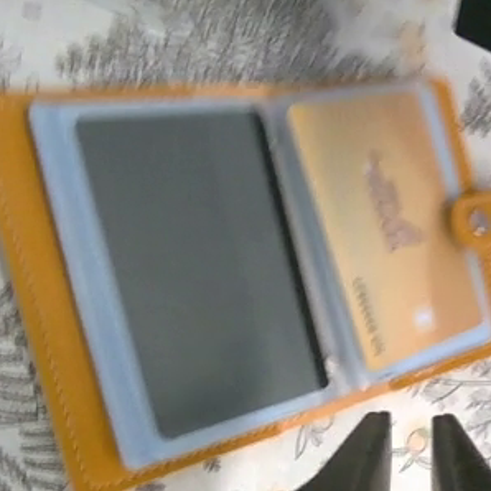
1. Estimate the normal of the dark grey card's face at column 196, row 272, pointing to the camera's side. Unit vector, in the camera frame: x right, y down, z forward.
x=0.39, y=-0.20, z=-0.90
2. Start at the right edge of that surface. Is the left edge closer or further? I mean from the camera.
Closer
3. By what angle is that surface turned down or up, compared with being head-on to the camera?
Up by 10 degrees
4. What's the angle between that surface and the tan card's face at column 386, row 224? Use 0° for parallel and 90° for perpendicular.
1 degree
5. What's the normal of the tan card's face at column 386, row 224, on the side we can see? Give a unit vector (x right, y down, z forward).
x=0.40, y=-0.19, z=-0.90
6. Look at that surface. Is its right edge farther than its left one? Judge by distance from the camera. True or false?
True
